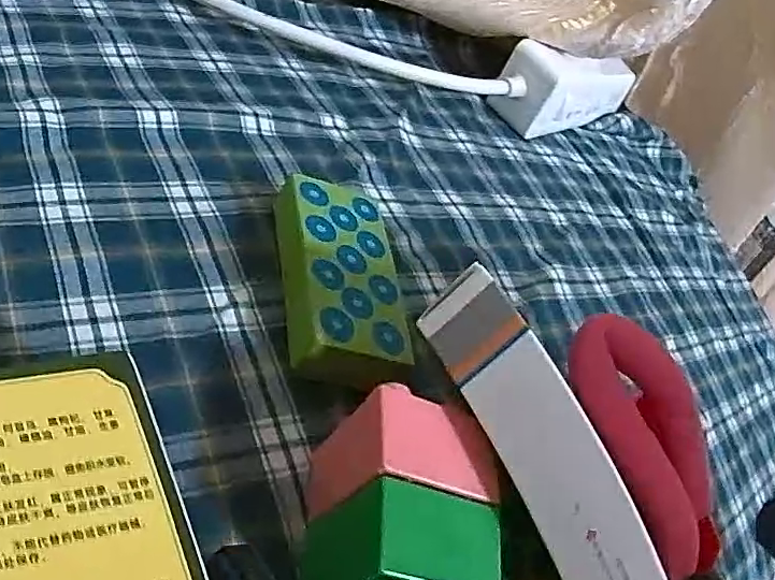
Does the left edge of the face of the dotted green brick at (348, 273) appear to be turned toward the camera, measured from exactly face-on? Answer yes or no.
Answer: Yes.
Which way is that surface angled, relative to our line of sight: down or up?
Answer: Up.
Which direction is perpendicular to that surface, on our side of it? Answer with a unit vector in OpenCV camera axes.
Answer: x=0.51, y=-0.59, z=-0.62
